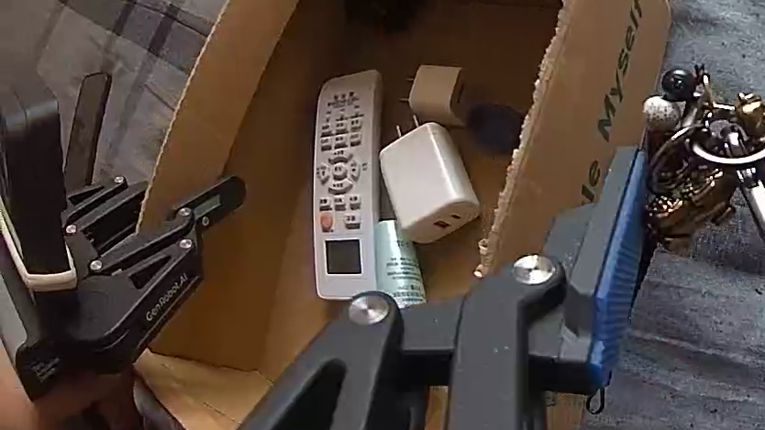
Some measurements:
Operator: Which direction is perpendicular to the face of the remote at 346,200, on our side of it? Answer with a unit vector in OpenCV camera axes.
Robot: (-0.60, -0.14, -0.79)
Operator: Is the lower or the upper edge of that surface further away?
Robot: The upper edge.
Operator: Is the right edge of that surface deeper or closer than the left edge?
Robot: Closer.
